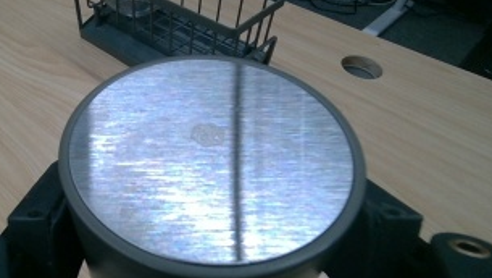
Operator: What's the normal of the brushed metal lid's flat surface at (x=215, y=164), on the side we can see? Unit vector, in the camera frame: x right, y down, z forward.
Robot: x=0.19, y=-0.69, z=-0.70
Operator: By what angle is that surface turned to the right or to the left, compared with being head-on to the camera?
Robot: 10° right.
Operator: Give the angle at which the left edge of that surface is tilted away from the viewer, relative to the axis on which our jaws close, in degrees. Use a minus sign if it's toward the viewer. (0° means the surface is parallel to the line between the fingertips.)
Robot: 0
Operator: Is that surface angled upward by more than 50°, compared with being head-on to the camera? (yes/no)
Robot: No.
